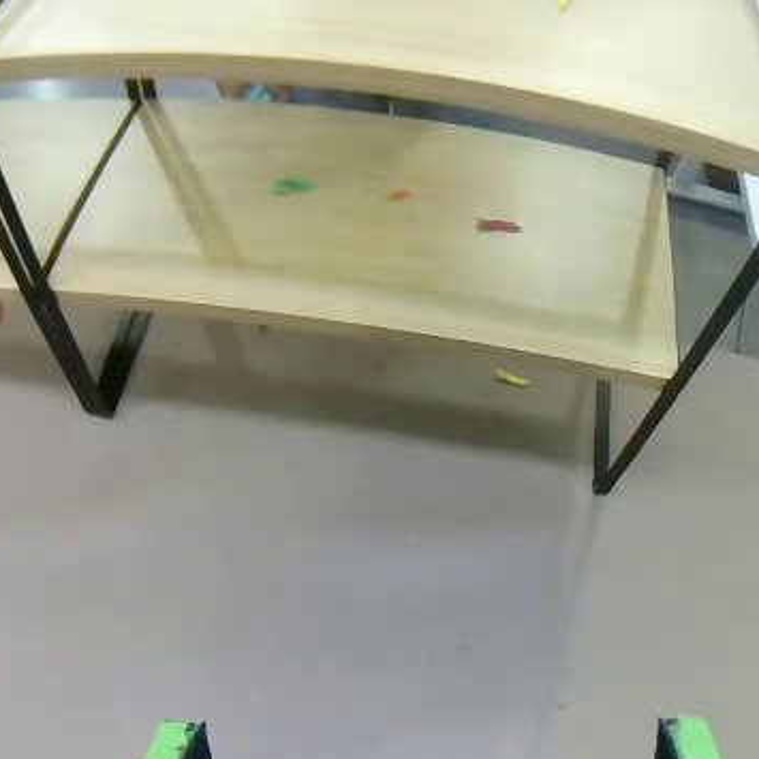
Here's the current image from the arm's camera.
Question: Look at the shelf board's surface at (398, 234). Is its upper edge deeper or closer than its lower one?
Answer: Deeper.

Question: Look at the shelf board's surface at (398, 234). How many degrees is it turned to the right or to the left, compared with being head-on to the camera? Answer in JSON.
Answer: {"direction": "right", "degrees": 4}

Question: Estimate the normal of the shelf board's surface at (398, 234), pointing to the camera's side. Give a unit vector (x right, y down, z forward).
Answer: x=0.03, y=-0.53, z=-0.85

